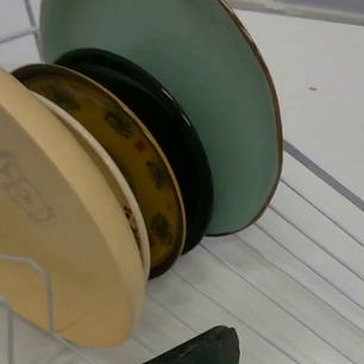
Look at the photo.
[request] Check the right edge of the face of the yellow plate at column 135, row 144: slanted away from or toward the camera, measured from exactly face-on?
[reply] toward
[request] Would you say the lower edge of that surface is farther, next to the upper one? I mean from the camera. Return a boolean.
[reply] true
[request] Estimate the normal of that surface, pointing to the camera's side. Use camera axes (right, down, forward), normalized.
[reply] x=-0.45, y=0.24, z=-0.86
